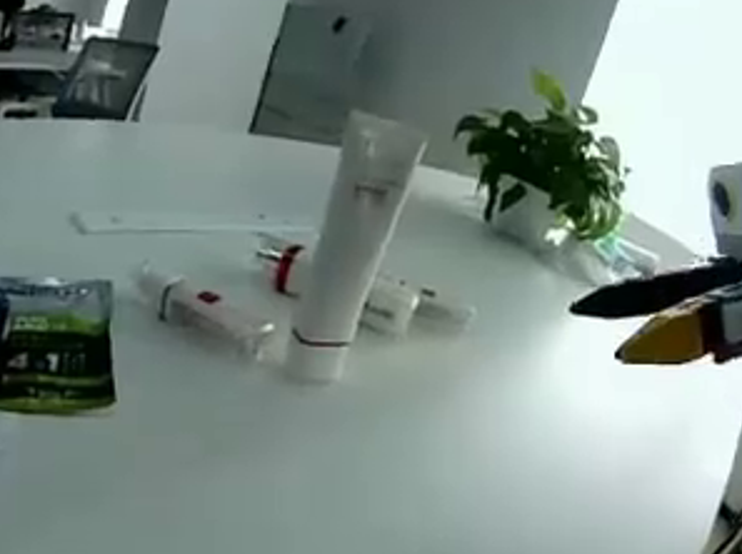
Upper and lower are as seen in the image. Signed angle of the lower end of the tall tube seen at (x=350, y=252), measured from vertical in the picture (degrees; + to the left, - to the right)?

19

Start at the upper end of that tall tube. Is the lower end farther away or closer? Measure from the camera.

Farther away

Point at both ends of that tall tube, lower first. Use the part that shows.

(x=305, y=383) and (x=393, y=121)

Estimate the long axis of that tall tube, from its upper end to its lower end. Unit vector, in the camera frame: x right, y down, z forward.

x=-0.32, y=0.89, z=0.31

